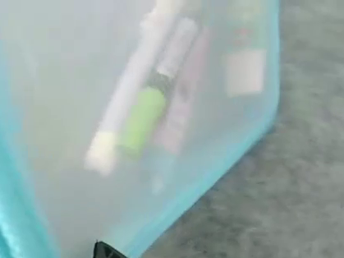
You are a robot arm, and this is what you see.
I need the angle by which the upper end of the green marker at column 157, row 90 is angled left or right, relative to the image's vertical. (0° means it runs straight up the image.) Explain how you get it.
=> Ends: upper column 192, row 19; lower column 127, row 153
Result: Right by 26°.
